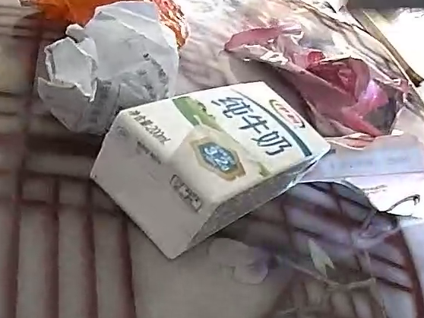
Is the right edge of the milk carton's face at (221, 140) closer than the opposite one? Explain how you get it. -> Normal (right, down, forward): [0.48, -0.68, -0.56]
Result: nope
